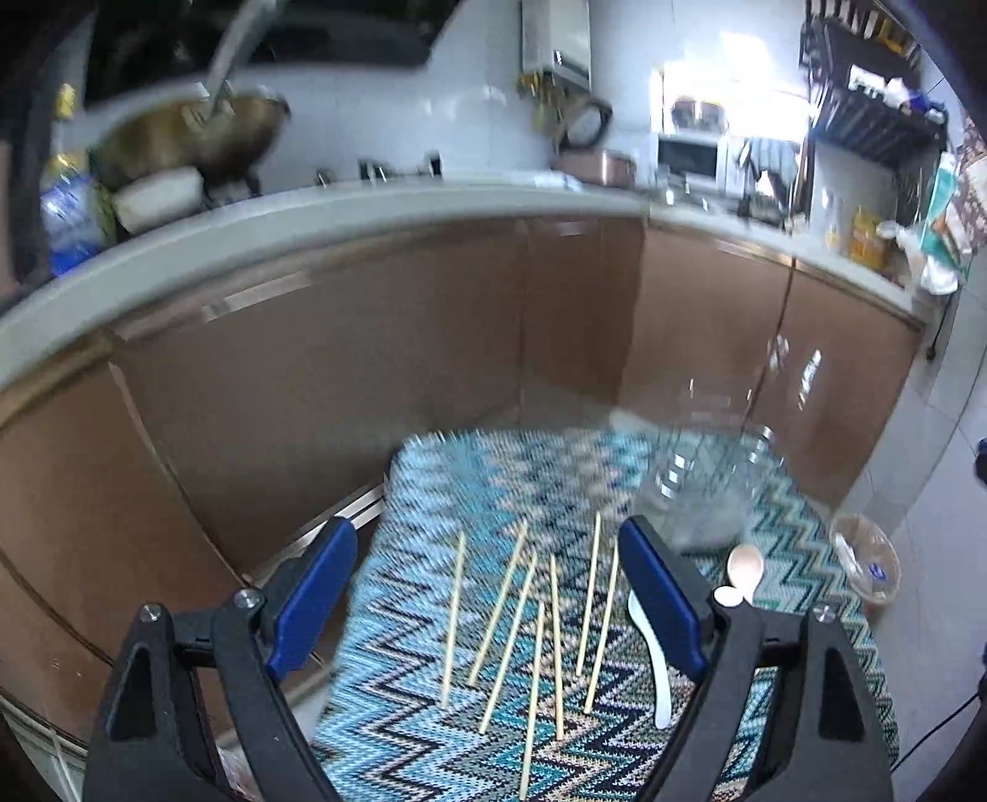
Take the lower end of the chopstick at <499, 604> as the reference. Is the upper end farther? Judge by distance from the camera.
yes
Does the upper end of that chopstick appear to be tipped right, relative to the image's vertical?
yes
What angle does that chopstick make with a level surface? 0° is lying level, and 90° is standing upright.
0 degrees
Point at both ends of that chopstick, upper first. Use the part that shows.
<526, 519> and <469, 686>
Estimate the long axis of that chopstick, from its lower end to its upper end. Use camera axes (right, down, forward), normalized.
(0.28, -0.52, 0.81)
